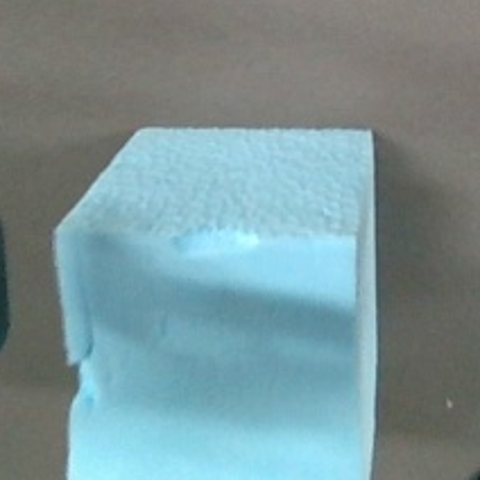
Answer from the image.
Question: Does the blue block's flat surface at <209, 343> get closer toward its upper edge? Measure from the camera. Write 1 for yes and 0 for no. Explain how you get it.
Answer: Normal (right, down, forward): x=-0.16, y=0.38, z=-0.91
Result: 1

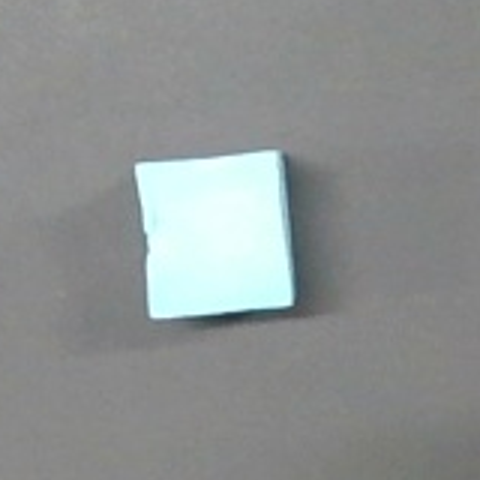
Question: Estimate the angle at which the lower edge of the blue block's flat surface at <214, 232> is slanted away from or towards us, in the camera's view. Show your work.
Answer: Normal (right, down, forward): x=-0.12, y=0.04, z=-0.99
Result: 2° away.

